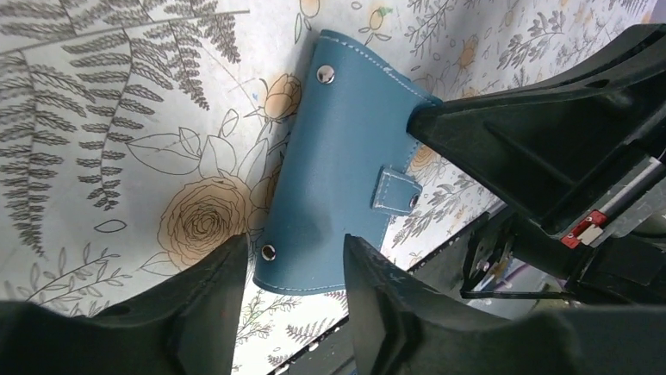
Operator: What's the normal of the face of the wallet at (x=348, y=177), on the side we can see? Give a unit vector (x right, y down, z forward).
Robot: x=0.71, y=0.30, z=-0.64
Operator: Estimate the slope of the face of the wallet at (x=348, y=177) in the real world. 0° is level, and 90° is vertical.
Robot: 3 degrees
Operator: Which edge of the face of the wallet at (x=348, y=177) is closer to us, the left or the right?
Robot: left
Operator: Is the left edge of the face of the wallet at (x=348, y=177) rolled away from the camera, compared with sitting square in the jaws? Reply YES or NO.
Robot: NO
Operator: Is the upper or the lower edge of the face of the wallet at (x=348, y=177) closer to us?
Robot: upper
